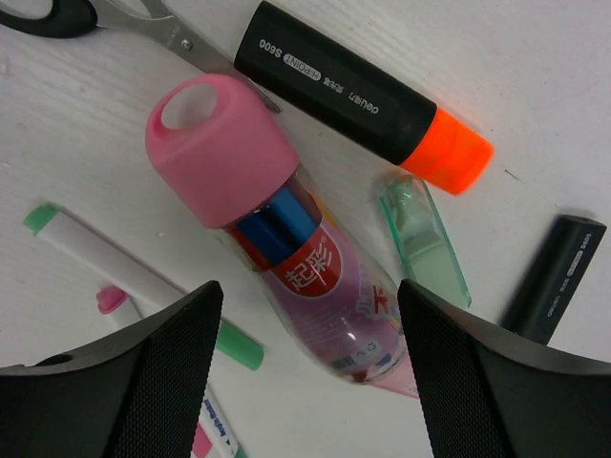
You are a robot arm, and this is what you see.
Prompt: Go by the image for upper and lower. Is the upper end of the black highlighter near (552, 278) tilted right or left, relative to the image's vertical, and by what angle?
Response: Right by 26 degrees.

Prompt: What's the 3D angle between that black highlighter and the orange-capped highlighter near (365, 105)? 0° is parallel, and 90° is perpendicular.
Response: 72 degrees.

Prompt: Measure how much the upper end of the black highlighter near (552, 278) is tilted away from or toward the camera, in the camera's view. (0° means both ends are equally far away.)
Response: Toward by 17 degrees.

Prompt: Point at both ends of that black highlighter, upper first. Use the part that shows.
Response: (582, 216) and (522, 337)

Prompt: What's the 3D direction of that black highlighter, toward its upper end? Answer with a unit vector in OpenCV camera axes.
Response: [0.19, -0.91, -0.36]

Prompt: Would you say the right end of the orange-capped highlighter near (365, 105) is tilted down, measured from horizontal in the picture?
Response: Yep.

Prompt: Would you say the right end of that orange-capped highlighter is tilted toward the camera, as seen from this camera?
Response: Nope.

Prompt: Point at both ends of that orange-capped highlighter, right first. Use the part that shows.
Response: (480, 177) and (245, 31)

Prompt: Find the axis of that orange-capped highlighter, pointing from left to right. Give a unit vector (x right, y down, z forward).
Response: [0.87, 0.42, 0.26]

